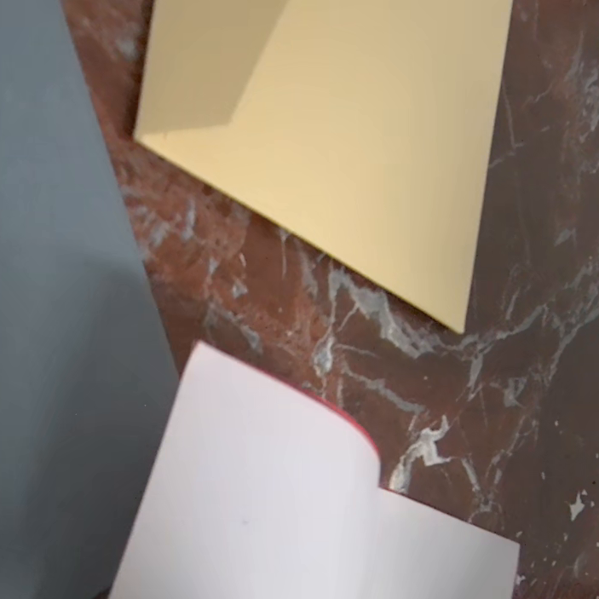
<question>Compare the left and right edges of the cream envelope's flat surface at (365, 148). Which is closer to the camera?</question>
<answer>left</answer>
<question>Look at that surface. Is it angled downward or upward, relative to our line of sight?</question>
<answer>up</answer>
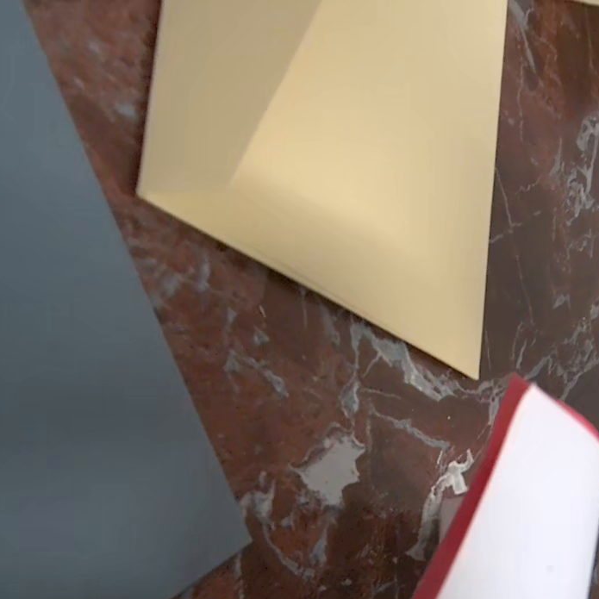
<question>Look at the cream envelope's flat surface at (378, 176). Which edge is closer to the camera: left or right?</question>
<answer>left</answer>
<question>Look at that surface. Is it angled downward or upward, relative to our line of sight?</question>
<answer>up</answer>
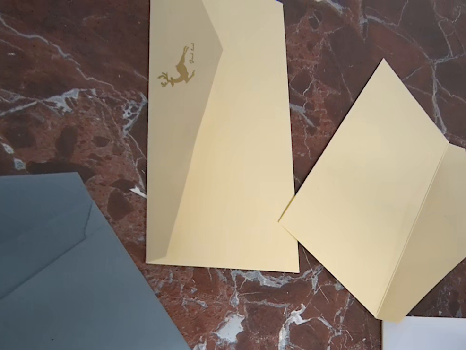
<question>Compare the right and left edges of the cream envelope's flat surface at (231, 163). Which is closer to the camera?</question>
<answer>left</answer>
